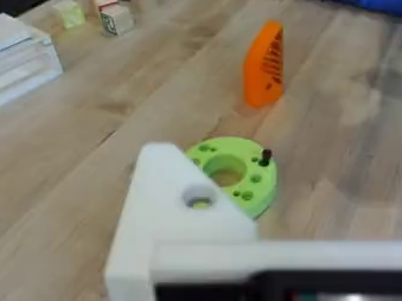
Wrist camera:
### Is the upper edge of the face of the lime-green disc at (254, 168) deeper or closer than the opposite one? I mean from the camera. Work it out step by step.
Normal (right, down, forward): x=-0.10, y=-0.72, z=-0.69
Result: Deeper

